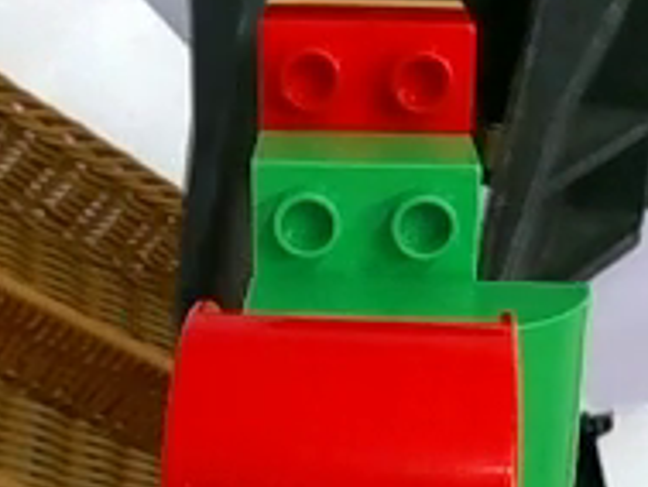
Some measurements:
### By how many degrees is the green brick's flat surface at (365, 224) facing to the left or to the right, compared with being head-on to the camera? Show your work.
Normal (right, down, forward): (-0.07, 0.30, -0.95)
Result: To the left by 3°.

